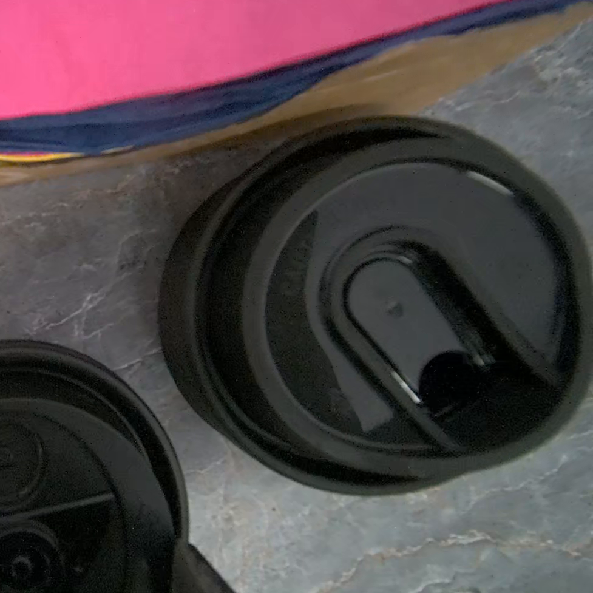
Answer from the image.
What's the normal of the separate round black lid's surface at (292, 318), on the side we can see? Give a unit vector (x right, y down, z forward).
(0.45, -0.02, -0.89)
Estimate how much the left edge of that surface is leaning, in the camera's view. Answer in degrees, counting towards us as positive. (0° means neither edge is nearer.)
27
